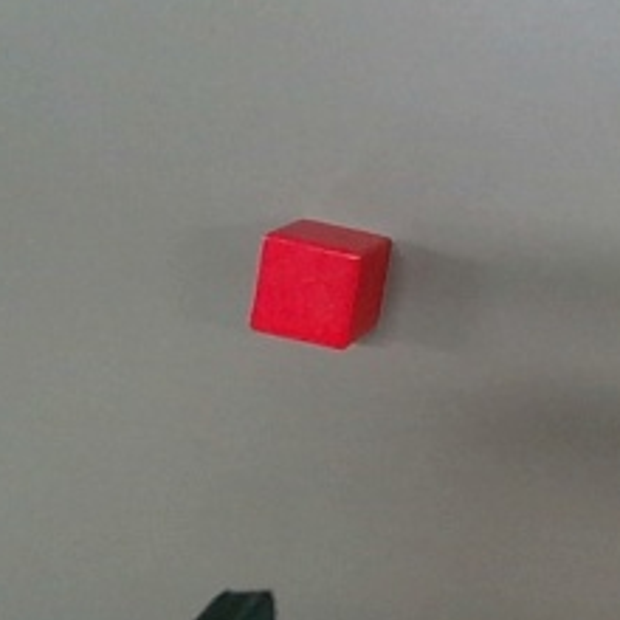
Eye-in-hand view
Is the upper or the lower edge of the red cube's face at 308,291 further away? Lower.
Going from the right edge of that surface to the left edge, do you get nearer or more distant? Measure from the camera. More distant.
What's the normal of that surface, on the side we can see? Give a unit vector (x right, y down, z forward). [-0.35, 0.24, -0.91]
